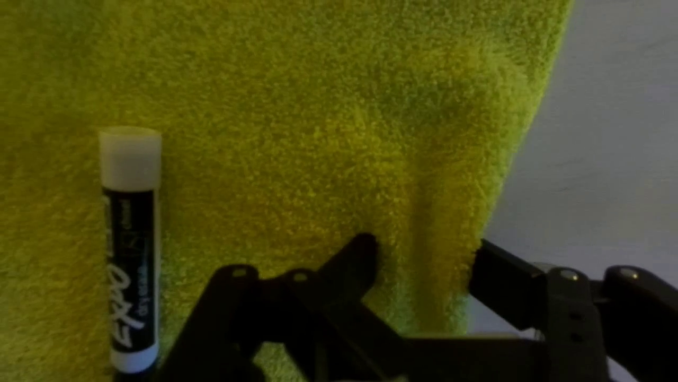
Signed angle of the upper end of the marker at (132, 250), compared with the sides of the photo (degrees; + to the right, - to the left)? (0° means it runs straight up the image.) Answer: -3
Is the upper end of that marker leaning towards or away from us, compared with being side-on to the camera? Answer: Towards
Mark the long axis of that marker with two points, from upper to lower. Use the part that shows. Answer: (126, 126) and (138, 381)
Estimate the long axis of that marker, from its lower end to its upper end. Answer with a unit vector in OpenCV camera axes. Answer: x=0.12, y=-0.95, z=-0.30
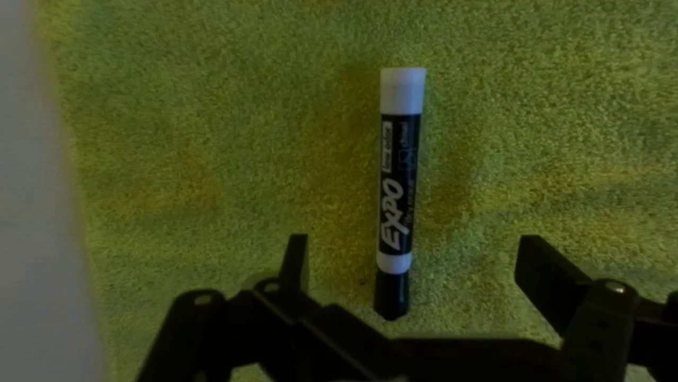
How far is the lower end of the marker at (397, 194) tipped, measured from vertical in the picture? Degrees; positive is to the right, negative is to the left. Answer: -3
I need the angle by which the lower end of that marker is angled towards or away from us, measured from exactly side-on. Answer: Away by 22°
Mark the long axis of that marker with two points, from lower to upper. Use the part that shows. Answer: (390, 320) and (405, 67)
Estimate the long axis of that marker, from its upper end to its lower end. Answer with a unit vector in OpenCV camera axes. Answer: x=-0.01, y=0.94, z=0.33
